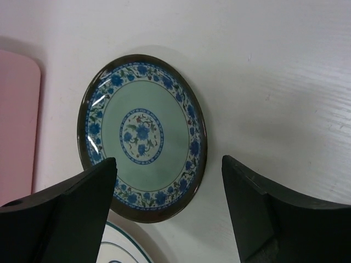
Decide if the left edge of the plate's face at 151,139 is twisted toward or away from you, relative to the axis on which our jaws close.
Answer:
away
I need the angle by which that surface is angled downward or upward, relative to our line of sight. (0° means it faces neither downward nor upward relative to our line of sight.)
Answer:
down by 6 deg
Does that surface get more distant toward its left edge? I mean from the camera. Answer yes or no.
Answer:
yes
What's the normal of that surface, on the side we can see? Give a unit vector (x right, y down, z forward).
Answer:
[-0.54, 0.05, -0.84]
